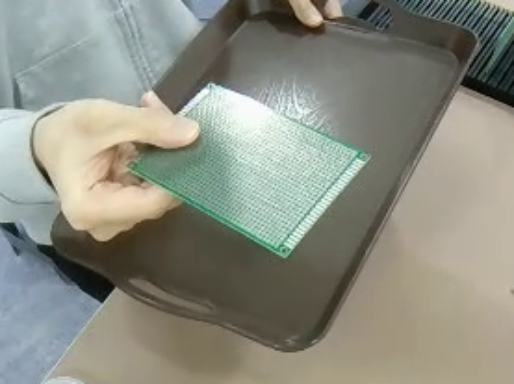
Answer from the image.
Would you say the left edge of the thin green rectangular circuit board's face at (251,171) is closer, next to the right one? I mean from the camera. no
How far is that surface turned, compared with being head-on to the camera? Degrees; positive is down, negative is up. -36
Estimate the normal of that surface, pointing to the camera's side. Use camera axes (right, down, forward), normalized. x=-0.18, y=-0.55, z=-0.81
